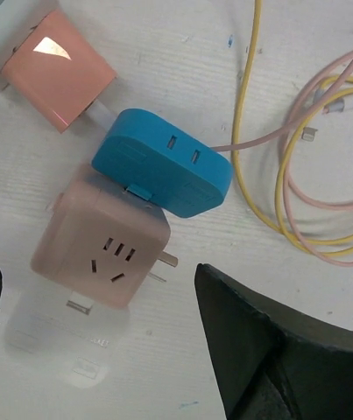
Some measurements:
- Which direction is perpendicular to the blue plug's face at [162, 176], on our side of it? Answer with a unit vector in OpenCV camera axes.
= (-0.22, 0.82, -0.53)
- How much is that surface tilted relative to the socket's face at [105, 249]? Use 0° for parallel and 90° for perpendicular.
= 42 degrees
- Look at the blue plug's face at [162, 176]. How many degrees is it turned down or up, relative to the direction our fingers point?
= down by 12 degrees
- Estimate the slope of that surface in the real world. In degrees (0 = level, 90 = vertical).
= 44 degrees
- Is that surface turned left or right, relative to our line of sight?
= left
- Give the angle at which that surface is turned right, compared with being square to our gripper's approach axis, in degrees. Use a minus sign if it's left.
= -18
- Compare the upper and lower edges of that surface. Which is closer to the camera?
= upper
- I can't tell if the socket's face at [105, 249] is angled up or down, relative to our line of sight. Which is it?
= down
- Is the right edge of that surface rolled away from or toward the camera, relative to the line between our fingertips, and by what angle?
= toward by 1 degree
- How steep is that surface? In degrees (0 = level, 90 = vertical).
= 2 degrees
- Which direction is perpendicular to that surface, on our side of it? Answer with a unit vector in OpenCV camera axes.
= (0.16, 0.34, -0.93)
